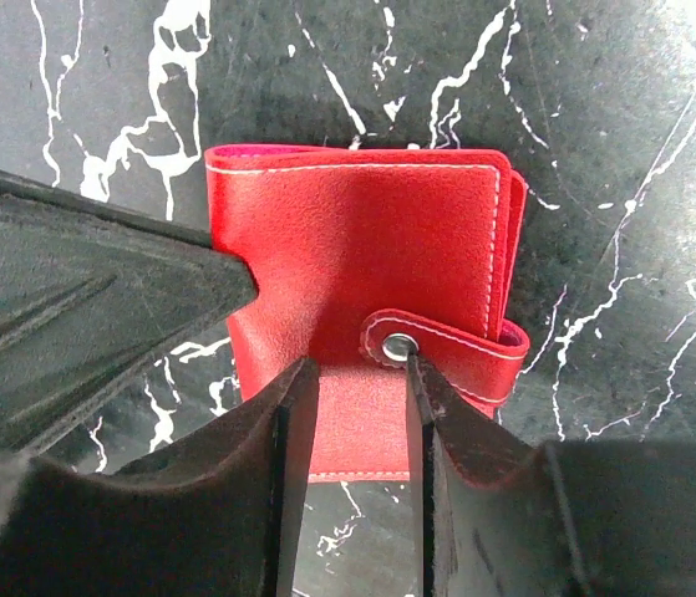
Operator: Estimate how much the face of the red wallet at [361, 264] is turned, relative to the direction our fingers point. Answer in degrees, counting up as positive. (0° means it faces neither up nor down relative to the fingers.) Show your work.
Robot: Normal (right, down, forward): (-0.17, 0.43, -0.89)
Fingers: (0.03, -0.76, 0.65)
Result: 24
